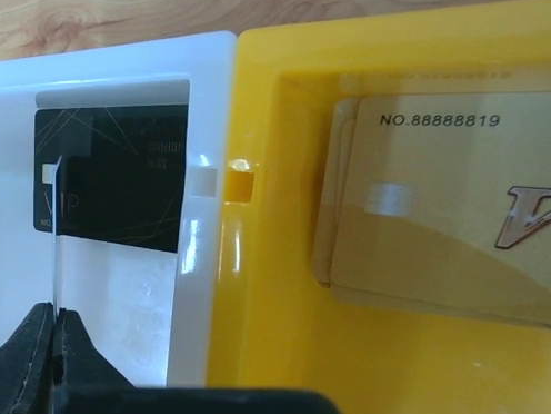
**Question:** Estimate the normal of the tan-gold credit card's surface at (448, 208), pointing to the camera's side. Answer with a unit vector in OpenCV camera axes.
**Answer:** (-0.25, 0.06, -0.97)

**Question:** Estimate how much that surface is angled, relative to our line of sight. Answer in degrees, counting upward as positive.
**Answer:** -4

